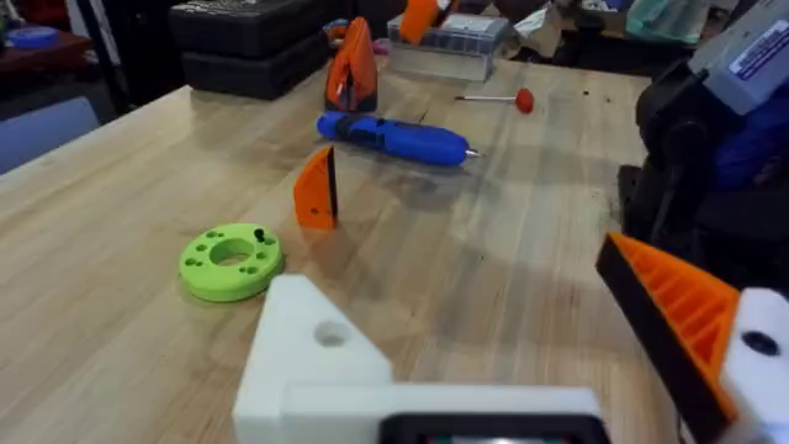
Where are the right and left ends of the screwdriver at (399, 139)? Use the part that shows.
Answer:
(479, 158) and (317, 120)
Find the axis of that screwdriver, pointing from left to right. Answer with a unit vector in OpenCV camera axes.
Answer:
(0.90, 0.28, -0.35)
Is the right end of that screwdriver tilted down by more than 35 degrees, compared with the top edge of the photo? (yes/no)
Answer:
no
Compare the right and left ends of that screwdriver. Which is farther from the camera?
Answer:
left
